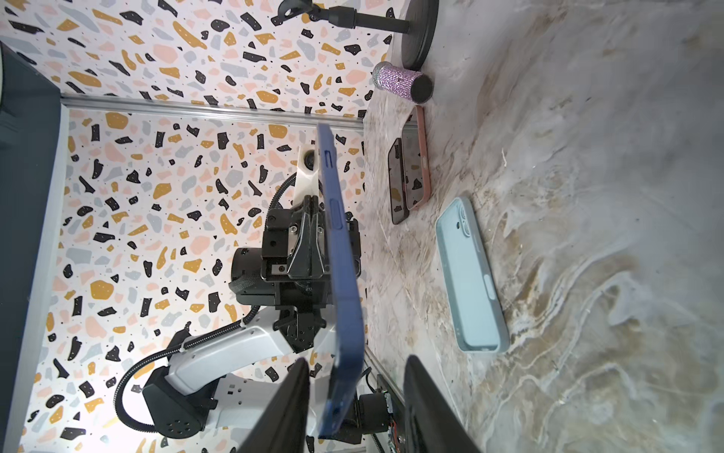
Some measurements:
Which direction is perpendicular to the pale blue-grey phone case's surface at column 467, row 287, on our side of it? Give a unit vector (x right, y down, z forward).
x=-0.98, y=-0.01, z=-0.18

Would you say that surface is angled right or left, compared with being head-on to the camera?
left

